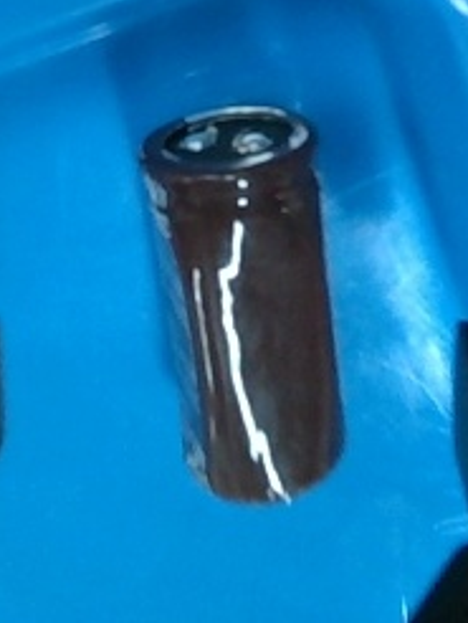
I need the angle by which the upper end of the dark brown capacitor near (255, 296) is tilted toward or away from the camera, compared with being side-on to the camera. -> toward the camera by 29°
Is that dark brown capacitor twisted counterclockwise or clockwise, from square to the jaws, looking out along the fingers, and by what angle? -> counterclockwise by 5°
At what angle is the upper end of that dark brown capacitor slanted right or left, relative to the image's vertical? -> left by 7°
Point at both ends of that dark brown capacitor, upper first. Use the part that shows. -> (233, 106) and (279, 503)
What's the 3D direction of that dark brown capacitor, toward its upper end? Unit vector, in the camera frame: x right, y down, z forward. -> x=-0.12, y=-0.87, z=-0.48
